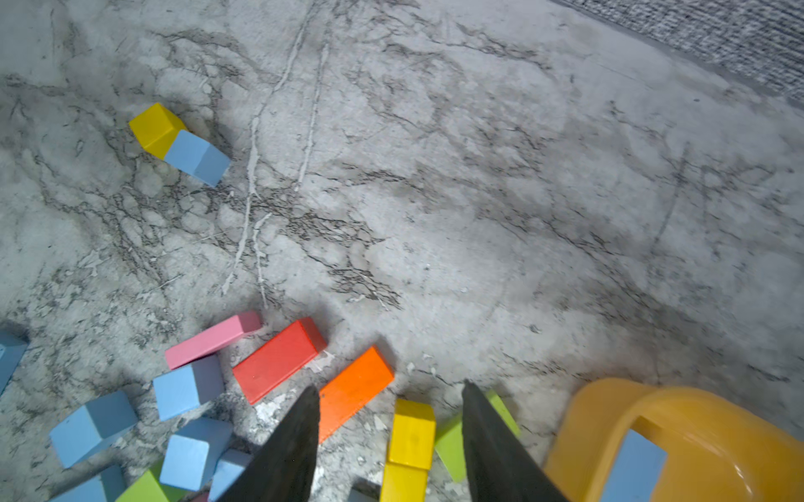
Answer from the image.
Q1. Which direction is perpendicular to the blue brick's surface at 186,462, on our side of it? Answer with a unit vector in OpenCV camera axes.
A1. x=0.03, y=-0.14, z=-0.99

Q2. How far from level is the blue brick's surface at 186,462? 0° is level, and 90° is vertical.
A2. 1 degree

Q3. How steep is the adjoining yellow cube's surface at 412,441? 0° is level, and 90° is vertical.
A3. 1 degree

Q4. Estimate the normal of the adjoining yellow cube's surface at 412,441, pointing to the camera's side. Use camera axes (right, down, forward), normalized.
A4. x=0.03, y=-0.13, z=-0.99

